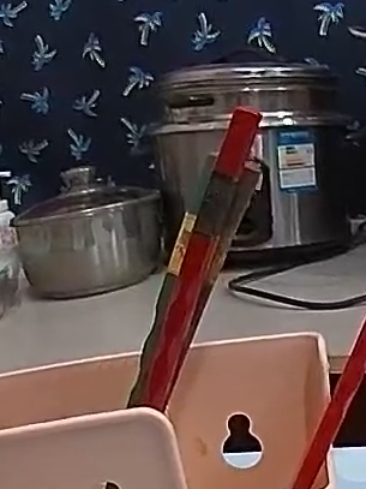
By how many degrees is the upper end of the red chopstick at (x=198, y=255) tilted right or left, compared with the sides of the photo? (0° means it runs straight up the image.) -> 18° right
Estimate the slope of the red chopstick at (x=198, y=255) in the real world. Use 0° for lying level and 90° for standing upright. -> 66°
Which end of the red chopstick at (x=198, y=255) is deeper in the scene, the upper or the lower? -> lower
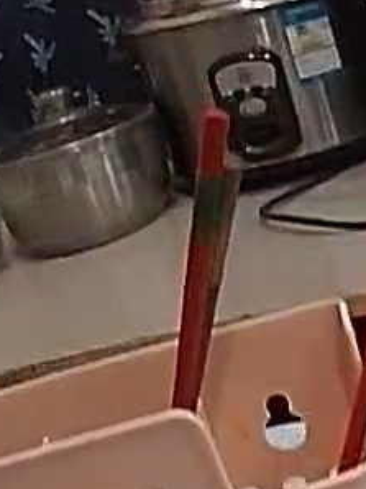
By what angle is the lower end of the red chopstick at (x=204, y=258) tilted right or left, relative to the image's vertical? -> 6° left
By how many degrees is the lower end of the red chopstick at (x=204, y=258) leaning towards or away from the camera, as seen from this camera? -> 20° away
